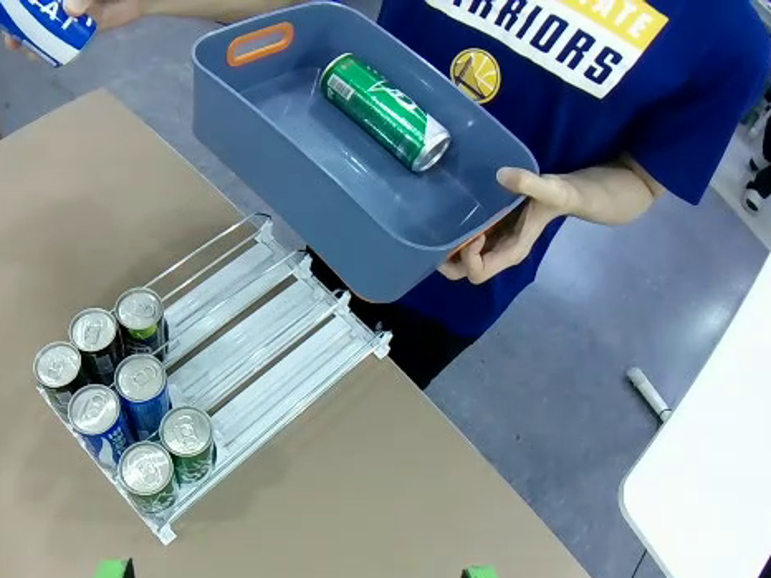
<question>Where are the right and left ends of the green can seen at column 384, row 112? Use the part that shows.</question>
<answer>column 438, row 160 and column 327, row 66</answer>
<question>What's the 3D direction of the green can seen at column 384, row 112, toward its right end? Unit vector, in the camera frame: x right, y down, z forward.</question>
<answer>(0.68, 0.71, -0.19)</answer>
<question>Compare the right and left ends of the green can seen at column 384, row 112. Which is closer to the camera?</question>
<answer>The right end</answer>
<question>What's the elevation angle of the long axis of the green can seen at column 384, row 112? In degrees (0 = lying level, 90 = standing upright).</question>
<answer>2°</answer>
